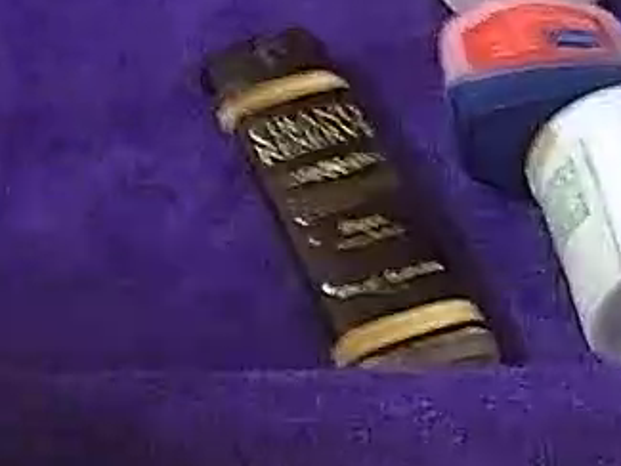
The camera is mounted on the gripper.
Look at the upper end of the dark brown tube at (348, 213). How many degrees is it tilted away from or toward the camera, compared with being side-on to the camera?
Away from the camera by 42 deg.
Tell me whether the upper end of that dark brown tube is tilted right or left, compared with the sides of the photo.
Left.
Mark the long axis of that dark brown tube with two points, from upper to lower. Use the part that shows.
(243, 37) and (447, 393)
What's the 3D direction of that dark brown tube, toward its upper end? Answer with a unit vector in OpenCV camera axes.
(-0.35, -0.67, 0.66)
